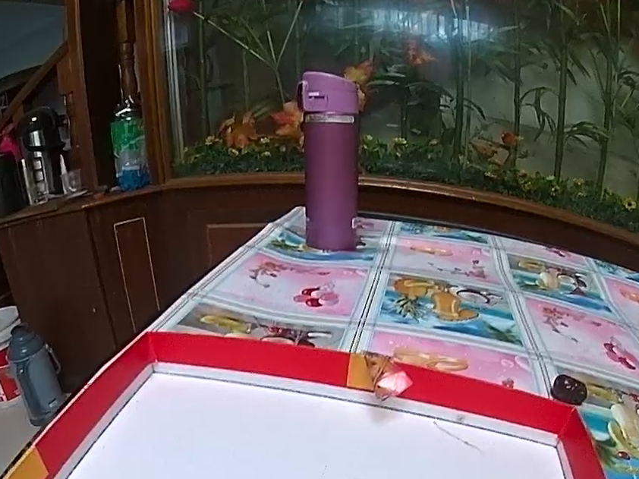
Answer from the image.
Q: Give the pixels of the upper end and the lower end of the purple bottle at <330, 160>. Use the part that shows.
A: <325, 71> and <333, 250>
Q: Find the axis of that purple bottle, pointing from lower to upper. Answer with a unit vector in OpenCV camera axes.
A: x=-0.03, y=-0.97, z=-0.26
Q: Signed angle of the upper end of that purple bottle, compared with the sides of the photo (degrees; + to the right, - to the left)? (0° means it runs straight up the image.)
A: -2
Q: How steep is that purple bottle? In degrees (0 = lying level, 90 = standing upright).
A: 86 degrees.
